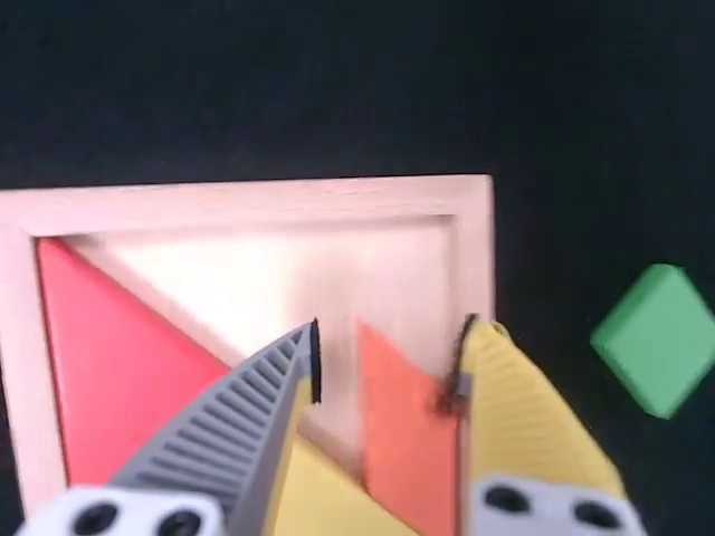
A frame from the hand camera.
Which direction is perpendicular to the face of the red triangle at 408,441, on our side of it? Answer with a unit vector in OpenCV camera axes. [0.25, 0.08, -0.96]
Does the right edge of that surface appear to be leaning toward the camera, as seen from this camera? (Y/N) N
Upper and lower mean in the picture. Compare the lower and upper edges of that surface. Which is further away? lower
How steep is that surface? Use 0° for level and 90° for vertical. 2°
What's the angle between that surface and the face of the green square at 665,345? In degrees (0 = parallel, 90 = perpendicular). 2°
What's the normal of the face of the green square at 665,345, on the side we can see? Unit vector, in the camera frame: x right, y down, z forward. [0.24, 0.11, -0.97]
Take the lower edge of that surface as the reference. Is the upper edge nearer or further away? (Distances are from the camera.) nearer
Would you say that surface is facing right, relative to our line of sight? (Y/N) Y
